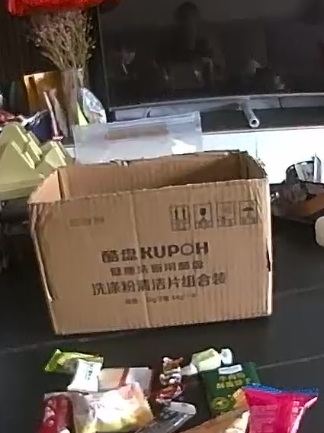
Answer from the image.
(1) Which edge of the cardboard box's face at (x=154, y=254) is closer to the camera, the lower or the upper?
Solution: The upper edge.
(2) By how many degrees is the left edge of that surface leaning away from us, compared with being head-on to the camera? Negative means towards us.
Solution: 1
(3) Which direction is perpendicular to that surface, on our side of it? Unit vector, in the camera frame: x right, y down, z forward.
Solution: (0.00, 0.38, -0.93)
